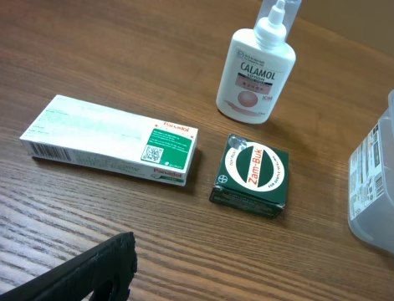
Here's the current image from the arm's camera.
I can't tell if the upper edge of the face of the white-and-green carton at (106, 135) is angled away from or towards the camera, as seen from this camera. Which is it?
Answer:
away
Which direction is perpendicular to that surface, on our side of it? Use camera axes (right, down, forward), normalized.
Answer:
[0.08, -0.59, -0.80]
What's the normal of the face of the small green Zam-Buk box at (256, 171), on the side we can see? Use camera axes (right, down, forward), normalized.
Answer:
[0.14, -0.63, -0.76]
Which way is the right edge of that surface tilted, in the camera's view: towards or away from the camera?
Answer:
away
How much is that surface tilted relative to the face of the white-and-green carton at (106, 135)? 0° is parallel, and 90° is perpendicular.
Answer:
5 degrees
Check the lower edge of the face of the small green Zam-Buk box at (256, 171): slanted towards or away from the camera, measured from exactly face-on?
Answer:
towards
